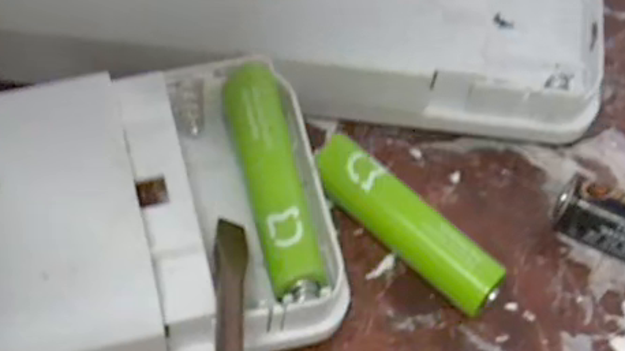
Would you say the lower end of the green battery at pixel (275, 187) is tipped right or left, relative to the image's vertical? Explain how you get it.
Ends: lower (302, 300); upper (245, 63)
Result: Right
